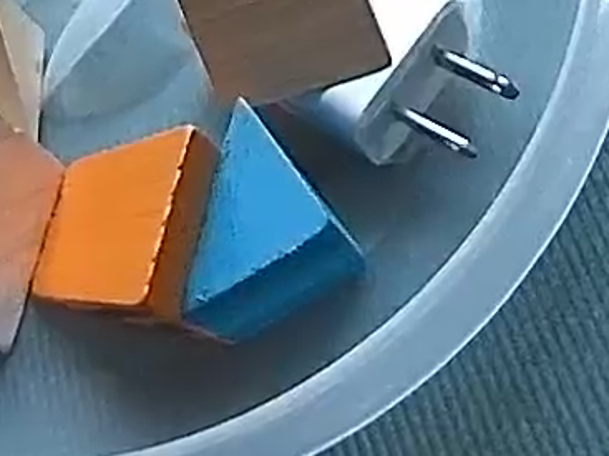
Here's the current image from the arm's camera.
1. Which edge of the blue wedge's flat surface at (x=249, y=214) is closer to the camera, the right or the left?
Right.
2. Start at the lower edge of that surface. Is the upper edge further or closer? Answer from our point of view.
Further.
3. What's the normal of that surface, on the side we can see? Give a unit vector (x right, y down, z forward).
[-0.23, -0.23, -0.94]
